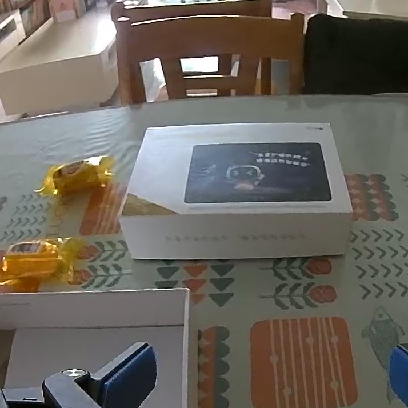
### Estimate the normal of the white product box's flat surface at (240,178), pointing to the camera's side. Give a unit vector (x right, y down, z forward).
x=-0.10, y=-0.73, z=-0.67

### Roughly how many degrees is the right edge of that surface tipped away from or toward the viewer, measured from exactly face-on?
3° toward the viewer.

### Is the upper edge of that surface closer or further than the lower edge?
Further.

